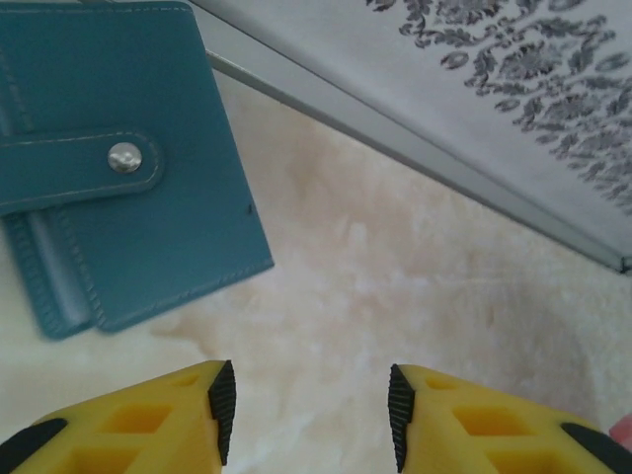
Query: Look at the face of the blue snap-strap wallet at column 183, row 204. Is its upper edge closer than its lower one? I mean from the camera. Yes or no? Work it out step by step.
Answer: Normal (right, down, forward): (0.56, -0.08, -0.82)
Result: No
